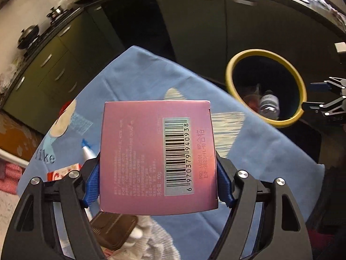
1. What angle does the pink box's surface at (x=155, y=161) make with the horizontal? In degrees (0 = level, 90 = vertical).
18 degrees
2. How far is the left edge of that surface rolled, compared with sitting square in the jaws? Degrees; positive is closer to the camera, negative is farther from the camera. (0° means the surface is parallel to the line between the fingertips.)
0
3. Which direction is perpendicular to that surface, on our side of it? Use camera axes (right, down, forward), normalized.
x=0.12, y=-0.27, z=-0.96
